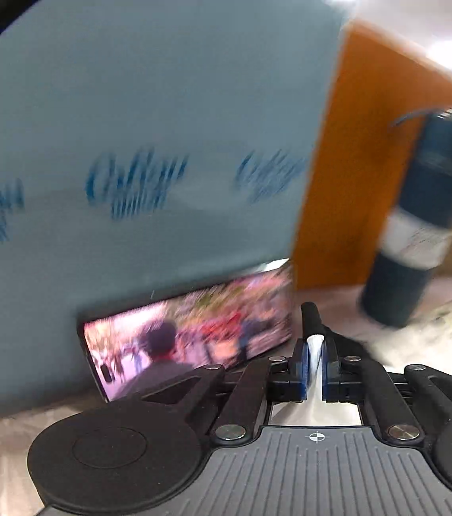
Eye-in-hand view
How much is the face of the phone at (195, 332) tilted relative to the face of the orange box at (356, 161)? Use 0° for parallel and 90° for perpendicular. 30°
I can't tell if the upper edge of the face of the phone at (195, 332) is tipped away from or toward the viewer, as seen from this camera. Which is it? toward
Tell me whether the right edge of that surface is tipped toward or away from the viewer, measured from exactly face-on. away
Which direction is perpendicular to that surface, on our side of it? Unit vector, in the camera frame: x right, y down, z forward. (0.49, 0.11, -0.86)
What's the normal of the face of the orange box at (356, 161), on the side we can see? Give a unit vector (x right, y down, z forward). (0.12, 0.48, -0.87)
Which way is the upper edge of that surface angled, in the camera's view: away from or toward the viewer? toward
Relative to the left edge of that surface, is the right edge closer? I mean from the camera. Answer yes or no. no
